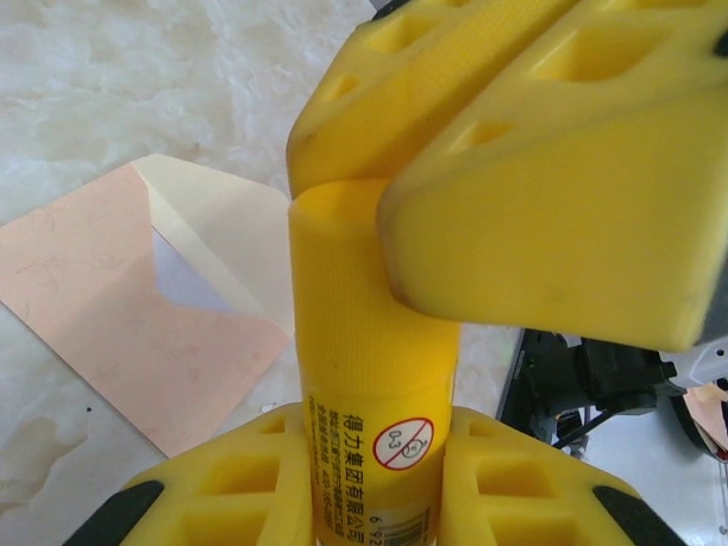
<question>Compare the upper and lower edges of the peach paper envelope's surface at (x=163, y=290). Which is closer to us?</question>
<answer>lower</answer>
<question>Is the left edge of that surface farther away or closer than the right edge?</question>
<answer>closer</answer>
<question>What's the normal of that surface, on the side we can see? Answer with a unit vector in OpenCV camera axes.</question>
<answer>[0.63, -0.35, -0.69]</answer>
